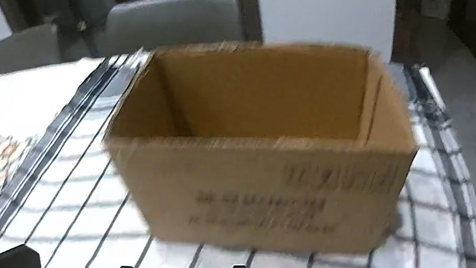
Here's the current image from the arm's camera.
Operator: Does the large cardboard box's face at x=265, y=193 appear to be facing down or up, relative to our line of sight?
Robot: down
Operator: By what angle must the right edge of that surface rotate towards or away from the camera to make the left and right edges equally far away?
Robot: turn it away from the camera by 8°
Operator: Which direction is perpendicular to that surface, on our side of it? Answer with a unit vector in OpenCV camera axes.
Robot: (-0.12, 0.68, -0.73)
